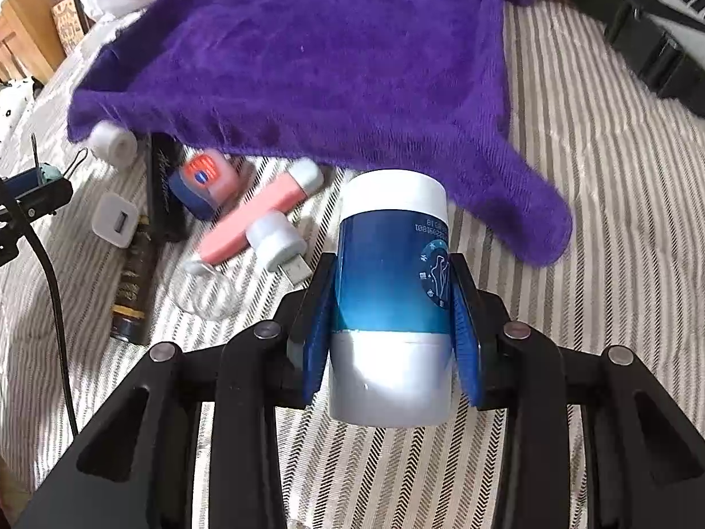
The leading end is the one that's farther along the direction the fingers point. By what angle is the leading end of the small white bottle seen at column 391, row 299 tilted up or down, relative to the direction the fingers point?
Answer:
44° up
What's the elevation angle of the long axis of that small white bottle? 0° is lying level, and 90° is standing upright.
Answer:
1°
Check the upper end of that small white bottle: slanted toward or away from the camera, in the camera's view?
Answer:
away from the camera
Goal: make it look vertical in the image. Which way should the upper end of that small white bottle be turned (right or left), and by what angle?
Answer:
turn it 1° right
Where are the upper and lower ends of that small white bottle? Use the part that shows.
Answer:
column 389, row 170 and column 393, row 427
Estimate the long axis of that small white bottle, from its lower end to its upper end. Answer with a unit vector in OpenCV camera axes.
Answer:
x=0.03, y=-0.96, z=0.28
